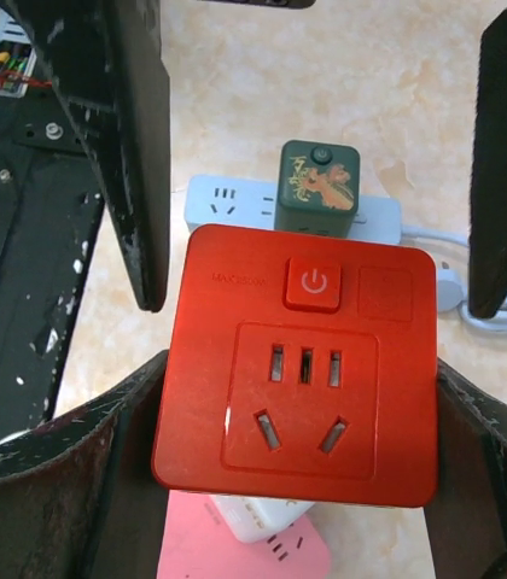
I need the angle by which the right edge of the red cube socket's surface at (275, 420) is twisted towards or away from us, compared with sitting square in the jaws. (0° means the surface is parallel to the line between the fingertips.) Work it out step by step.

Normal (right, down, forward): x=0.00, y=-0.36, z=-0.93
Line between the fingertips: x=0.99, y=0.01, z=-0.10
Result: 5 deg away from us.

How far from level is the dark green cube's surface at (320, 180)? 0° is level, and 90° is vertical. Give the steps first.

Normal (right, down, forward): x=0.00, y=-0.32, z=-0.95
Up: x=0.01, y=-0.32, z=-0.95
Result: 1 deg.

